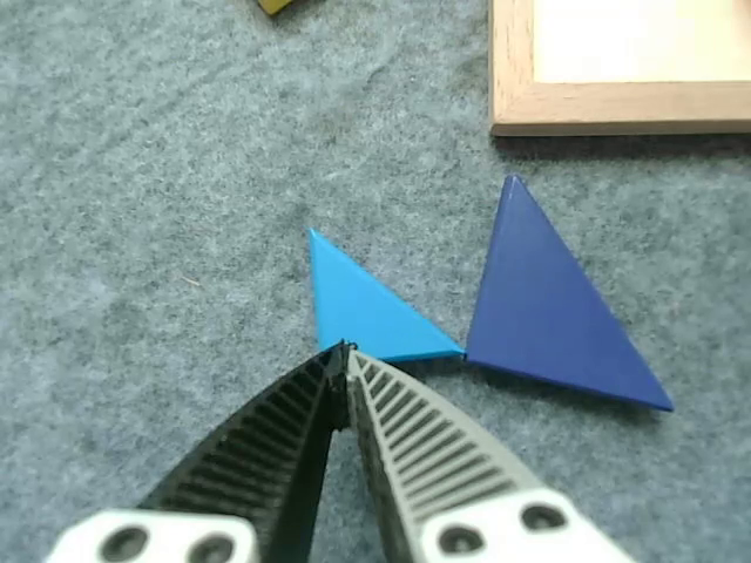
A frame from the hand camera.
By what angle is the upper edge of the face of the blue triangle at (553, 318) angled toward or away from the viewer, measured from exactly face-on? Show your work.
Normal (right, down, forward): [-0.09, -0.08, -0.99]
Result: away from the viewer by 1 degree

